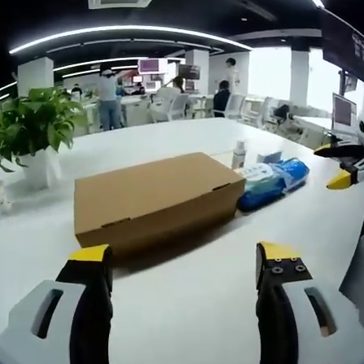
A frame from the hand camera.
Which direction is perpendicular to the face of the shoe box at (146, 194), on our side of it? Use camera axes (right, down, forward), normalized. (0.00, -0.85, -0.53)
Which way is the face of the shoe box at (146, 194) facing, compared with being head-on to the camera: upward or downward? upward
